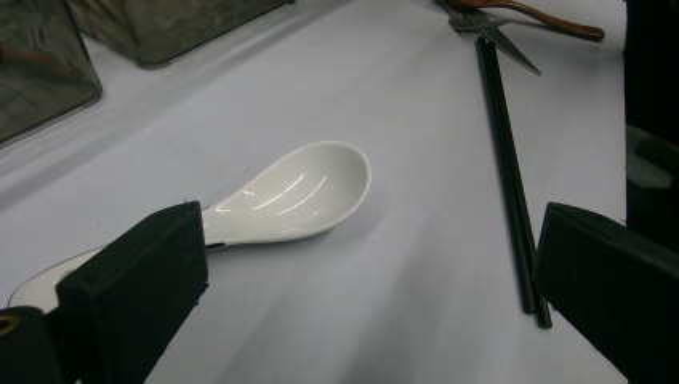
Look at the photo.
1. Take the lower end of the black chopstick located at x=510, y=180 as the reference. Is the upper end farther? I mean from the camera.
yes
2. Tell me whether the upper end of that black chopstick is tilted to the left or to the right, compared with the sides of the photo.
to the left
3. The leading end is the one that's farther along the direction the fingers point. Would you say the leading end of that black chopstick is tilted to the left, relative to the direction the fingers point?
no
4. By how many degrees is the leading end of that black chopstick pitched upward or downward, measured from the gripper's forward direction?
33° upward
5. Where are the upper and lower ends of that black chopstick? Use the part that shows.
x=485, y=36 and x=535, y=328
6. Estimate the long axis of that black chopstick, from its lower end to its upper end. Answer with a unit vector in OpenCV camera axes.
[0.19, -0.75, 0.63]
